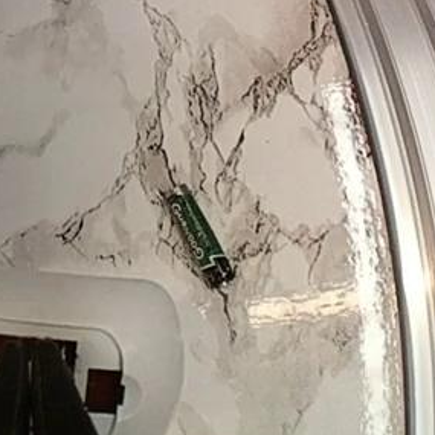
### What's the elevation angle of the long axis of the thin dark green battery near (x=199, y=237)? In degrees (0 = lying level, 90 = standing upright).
0 deg

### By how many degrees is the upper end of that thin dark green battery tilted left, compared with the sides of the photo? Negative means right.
27

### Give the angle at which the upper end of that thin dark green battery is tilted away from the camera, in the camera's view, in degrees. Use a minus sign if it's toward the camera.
10

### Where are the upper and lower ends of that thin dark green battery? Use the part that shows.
(x=174, y=189) and (x=224, y=284)

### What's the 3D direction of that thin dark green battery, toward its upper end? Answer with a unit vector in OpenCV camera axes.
[-0.48, -0.86, 0.18]

